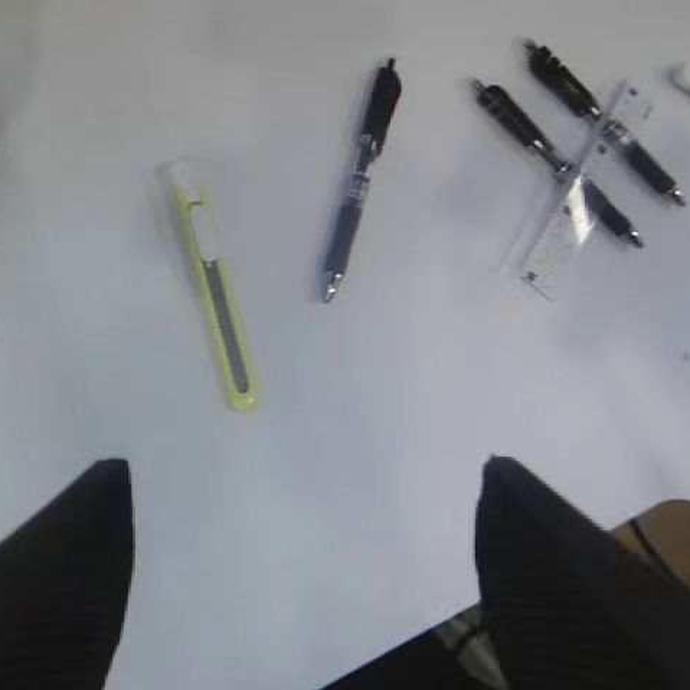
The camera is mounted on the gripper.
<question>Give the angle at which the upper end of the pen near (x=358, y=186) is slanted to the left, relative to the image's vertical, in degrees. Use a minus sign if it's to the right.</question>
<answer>-16</answer>
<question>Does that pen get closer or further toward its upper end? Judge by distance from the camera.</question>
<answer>further</answer>
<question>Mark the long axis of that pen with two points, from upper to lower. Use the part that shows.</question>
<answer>(x=393, y=60) and (x=325, y=302)</answer>
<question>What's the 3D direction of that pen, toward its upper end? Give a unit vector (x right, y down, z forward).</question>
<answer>[0.25, -0.94, 0.24]</answer>
